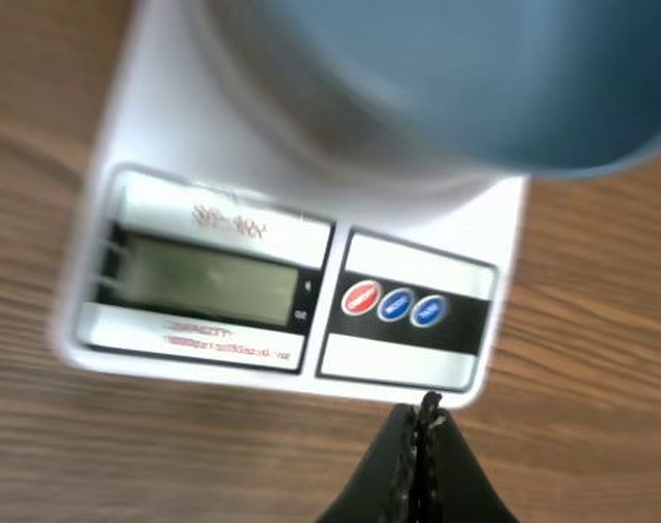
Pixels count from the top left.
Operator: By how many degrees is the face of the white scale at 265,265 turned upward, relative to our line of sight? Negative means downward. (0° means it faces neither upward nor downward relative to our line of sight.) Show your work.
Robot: Normal (right, down, forward): [0.25, 0.06, -0.97]
Result: -4
